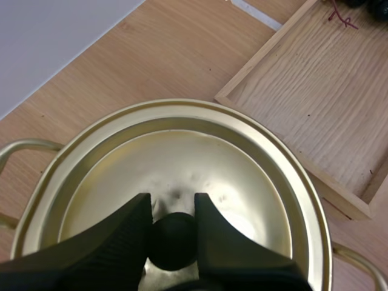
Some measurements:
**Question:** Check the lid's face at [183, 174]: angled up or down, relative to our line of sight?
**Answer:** up

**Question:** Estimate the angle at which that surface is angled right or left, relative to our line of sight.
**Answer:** left by 4°

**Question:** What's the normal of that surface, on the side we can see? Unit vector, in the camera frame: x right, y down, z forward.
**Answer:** [-0.02, -0.27, -0.96]

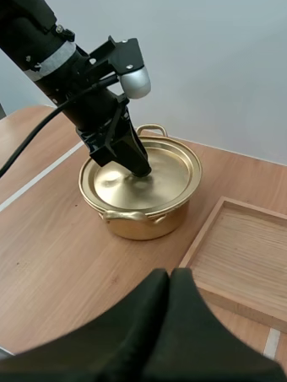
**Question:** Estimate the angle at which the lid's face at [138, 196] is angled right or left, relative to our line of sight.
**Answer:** left by 10°

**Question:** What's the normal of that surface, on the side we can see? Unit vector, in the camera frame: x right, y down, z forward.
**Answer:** [-0.11, -0.74, -0.66]

